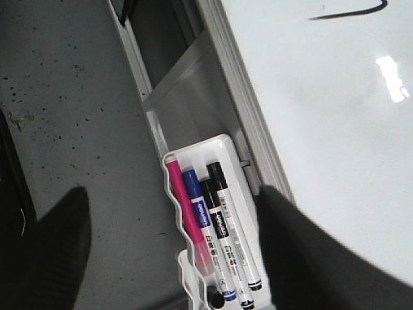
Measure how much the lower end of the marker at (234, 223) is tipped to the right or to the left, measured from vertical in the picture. 19° right
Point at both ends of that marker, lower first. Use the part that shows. (257, 290) and (212, 163)
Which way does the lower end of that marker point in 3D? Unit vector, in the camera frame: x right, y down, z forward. [0.33, 0.94, 0.00]
